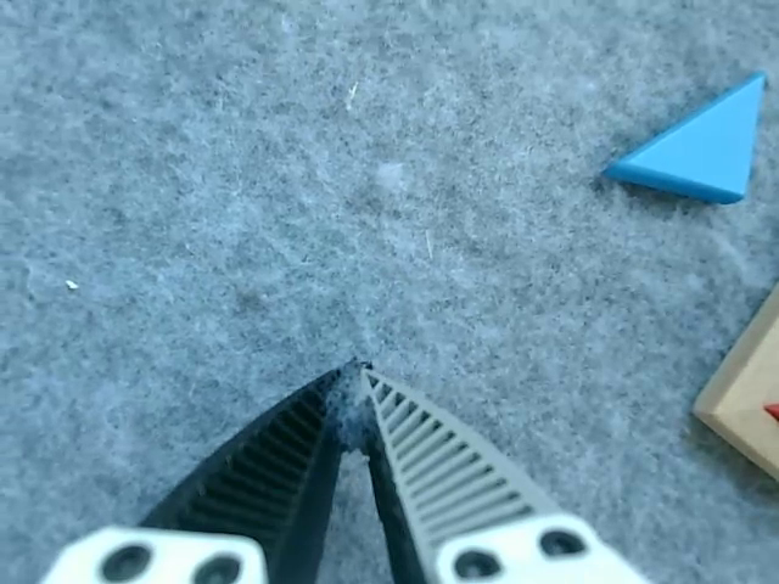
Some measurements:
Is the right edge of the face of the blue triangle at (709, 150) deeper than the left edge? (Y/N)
Y
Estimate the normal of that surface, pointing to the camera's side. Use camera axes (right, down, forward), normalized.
x=0.08, y=-0.05, z=-1.00
